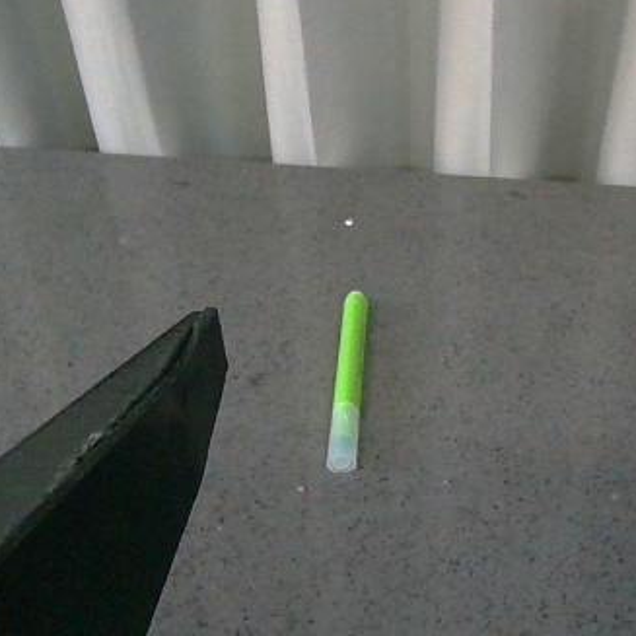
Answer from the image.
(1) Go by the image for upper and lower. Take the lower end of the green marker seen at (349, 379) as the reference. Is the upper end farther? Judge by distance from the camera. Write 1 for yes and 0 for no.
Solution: 1
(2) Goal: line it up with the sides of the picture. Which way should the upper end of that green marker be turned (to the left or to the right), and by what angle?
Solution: Turn it left by 5°.
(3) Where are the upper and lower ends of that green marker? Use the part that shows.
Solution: (357, 292) and (341, 472)
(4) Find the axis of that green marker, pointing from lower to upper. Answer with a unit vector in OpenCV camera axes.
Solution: [0.09, -0.69, 0.72]
